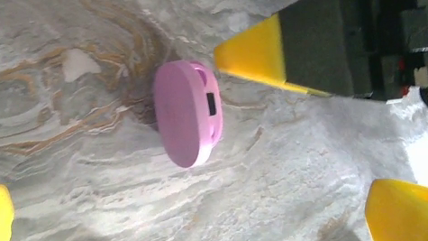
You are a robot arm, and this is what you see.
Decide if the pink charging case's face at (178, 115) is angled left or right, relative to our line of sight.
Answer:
Left.
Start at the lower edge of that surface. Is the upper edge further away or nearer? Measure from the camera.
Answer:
Nearer.
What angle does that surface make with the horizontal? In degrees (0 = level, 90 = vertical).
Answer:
87°.
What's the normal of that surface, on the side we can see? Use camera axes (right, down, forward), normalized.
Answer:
[-0.79, 0.16, -0.59]
